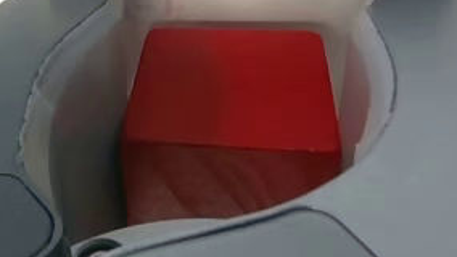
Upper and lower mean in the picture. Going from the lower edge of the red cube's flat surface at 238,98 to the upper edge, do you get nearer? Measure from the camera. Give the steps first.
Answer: Normal (right, down, forward): (0.05, -0.68, -0.73)
Result: Nope.
